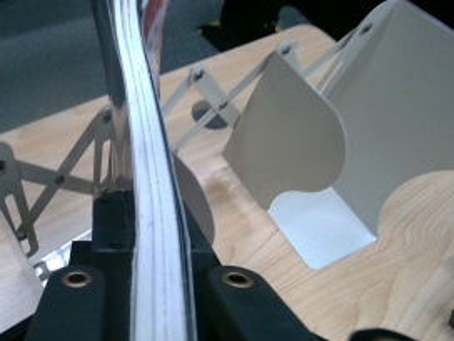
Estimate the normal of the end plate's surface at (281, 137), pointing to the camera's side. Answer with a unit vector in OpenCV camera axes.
x=-0.77, y=0.37, z=-0.51
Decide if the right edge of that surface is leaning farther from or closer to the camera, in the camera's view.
Closer to the camera.
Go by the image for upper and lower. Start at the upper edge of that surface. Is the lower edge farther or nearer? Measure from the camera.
Farther.
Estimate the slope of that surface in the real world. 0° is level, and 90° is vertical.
87 degrees.
